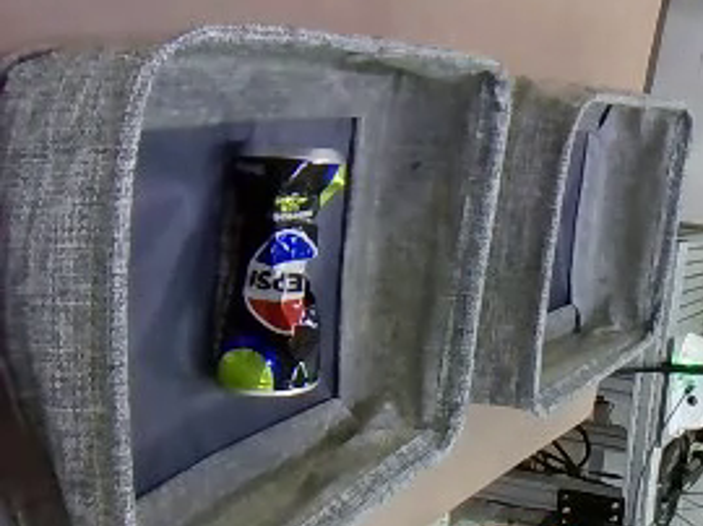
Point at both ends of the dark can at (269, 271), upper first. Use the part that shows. (280, 148) and (266, 395)
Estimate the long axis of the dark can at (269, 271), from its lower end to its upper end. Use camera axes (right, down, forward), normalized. (0.03, -1.00, -0.01)
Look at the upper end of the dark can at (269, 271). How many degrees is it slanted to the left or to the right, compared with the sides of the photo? Right by 3°
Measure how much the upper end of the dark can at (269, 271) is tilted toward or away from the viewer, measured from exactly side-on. Toward by 1°
